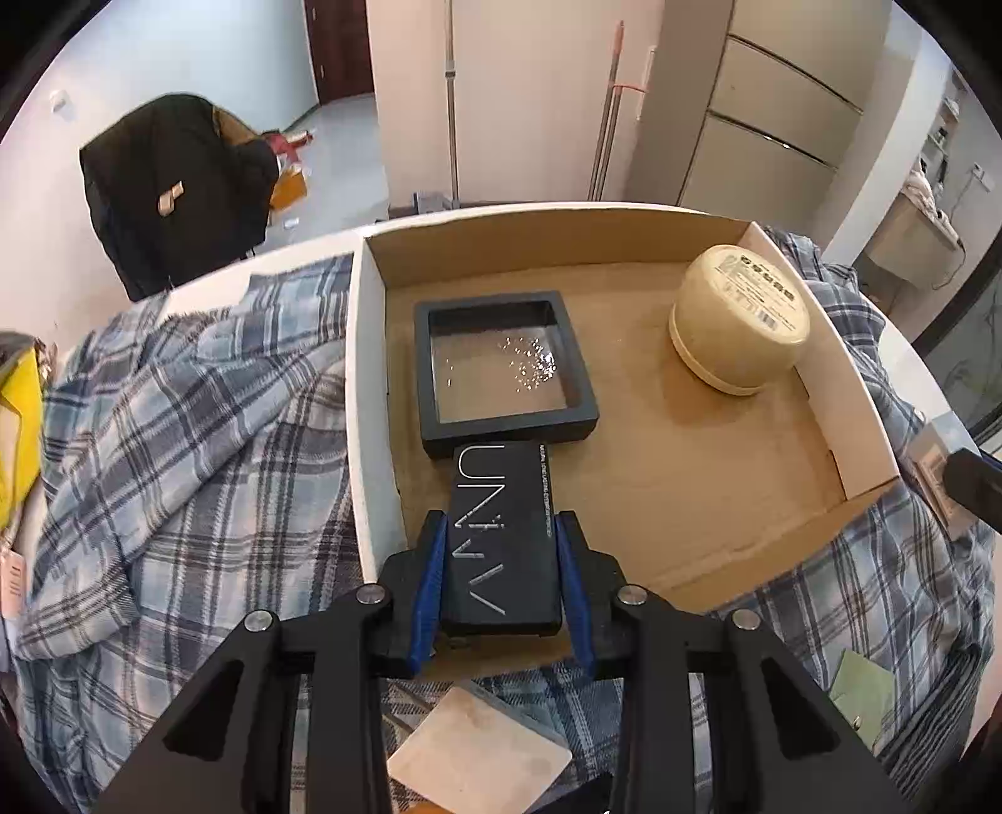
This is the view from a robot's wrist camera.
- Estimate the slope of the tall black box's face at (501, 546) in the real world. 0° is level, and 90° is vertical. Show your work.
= Normal (right, down, forward): (-0.08, -0.69, -0.72)
Up: (0.04, -0.46, -0.89)
Result: 18 degrees
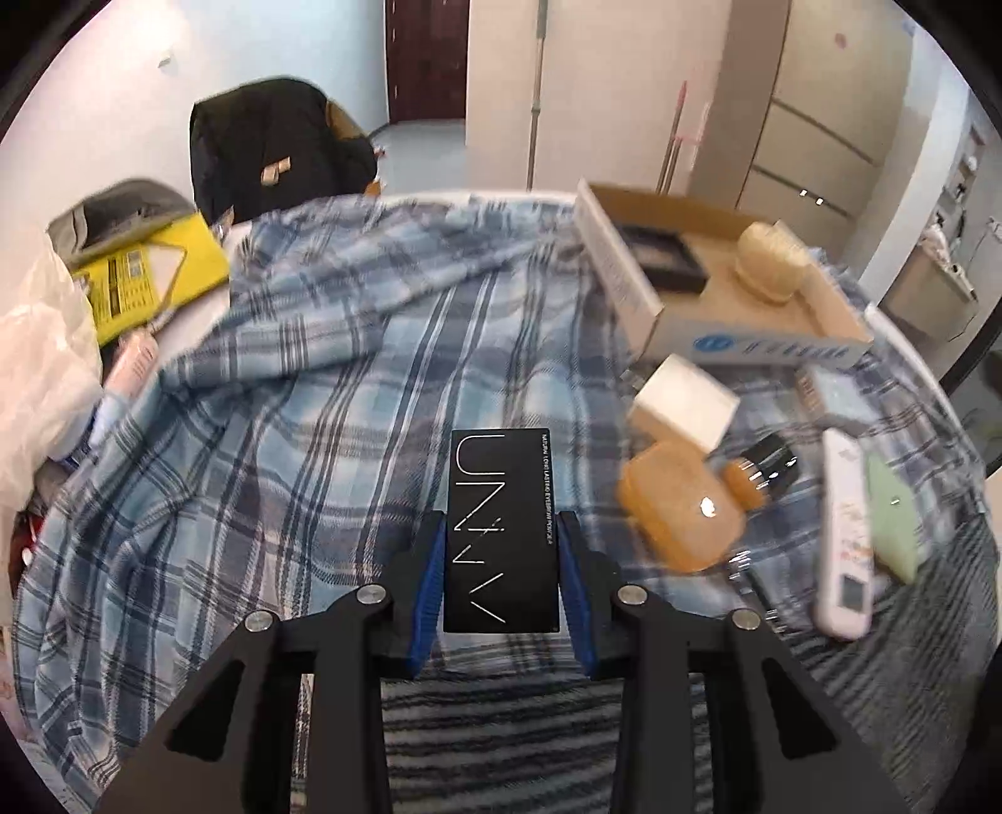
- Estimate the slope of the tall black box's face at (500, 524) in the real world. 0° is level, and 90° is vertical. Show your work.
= Normal (right, down, forward): (-0.06, -0.57, -0.82)
Up: (0.05, -0.59, -0.80)
Result: 7 degrees
